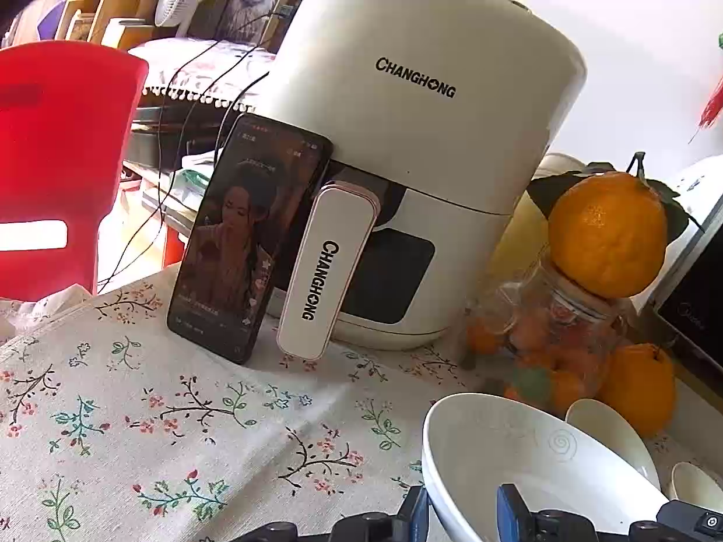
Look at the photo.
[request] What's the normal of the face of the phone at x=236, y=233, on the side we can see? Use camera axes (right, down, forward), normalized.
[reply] x=-0.19, y=0.09, z=-0.98
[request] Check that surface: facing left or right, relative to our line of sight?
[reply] left
